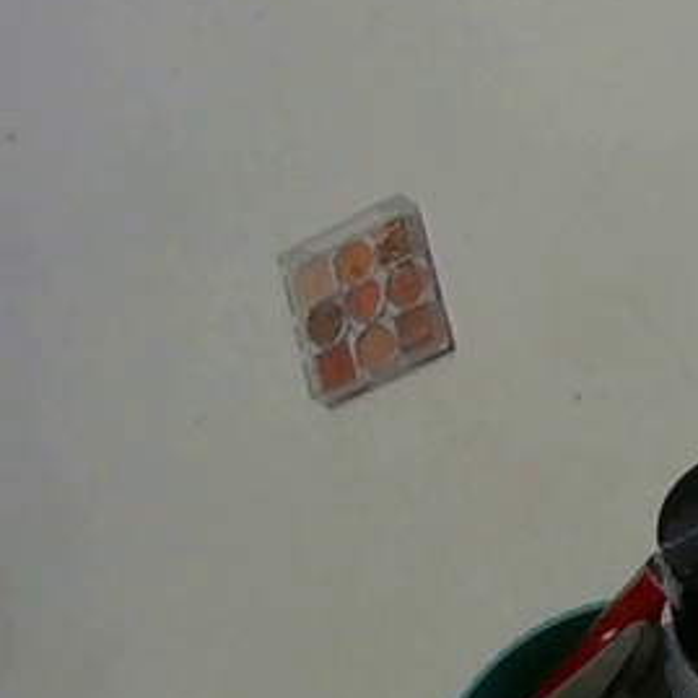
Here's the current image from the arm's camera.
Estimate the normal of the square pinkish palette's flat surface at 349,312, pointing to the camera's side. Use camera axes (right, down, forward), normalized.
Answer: [-0.65, -0.24, -0.72]
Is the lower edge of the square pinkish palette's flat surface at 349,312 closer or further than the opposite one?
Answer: closer
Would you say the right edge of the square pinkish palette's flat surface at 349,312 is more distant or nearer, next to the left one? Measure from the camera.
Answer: nearer
